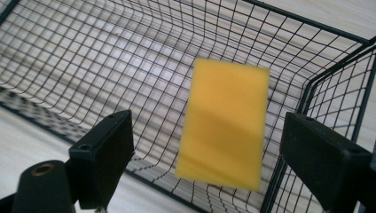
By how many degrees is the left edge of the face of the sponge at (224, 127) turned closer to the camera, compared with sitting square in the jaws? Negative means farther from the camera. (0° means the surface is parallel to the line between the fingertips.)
-4
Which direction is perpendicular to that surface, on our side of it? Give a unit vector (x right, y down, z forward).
(-0.05, -0.24, -0.97)
